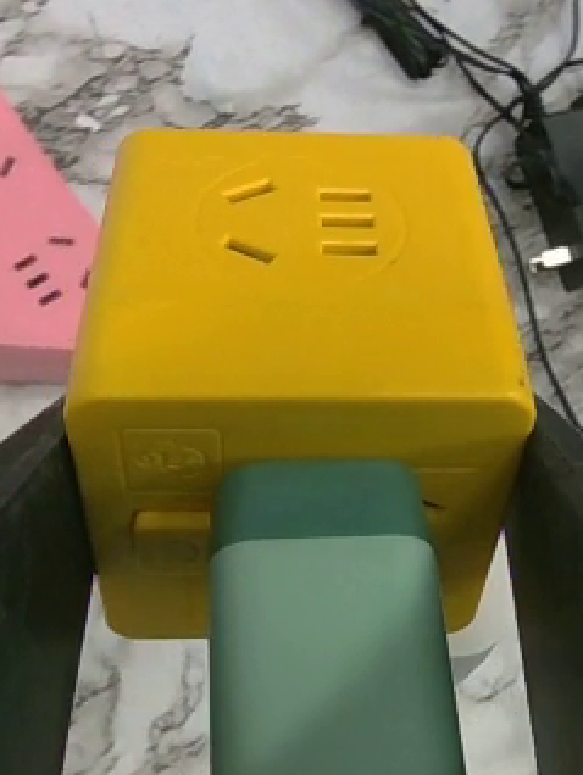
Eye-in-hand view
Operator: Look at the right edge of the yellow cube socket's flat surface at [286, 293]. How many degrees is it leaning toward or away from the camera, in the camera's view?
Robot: 2 degrees away
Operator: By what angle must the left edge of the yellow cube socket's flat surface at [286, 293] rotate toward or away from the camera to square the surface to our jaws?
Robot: turn it 4 degrees away from the camera
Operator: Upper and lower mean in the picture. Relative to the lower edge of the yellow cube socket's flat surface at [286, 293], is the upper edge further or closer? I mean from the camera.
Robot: further
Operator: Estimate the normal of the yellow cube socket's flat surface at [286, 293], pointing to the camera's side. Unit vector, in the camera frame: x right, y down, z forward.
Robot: [0.03, -0.65, -0.76]
